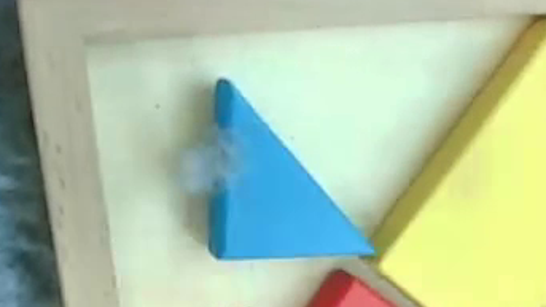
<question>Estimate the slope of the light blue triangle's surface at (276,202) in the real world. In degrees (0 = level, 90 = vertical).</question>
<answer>1°</answer>
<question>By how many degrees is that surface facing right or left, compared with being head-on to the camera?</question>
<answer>22° right</answer>
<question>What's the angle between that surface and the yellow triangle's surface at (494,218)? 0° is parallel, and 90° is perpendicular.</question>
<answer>1°</answer>
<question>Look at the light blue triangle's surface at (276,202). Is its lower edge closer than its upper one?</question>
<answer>No</answer>
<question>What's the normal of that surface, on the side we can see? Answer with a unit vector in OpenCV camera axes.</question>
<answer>(0.36, 0.11, -0.93)</answer>
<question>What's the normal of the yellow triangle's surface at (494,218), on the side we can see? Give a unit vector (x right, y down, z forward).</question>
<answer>(0.37, 0.13, -0.92)</answer>
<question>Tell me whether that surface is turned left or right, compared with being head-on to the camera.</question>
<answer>Right</answer>
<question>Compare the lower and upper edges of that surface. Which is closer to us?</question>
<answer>Upper</answer>
